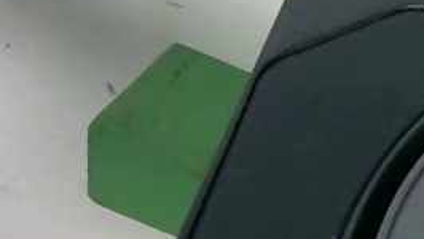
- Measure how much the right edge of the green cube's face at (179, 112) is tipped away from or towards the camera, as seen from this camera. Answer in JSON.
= {"direction": "towards", "degrees": 2}
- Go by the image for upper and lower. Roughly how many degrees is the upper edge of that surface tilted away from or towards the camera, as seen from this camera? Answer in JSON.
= {"direction": "away", "degrees": 31}
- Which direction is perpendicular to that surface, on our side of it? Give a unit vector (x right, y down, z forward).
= x=0.00, y=-0.51, z=-0.86
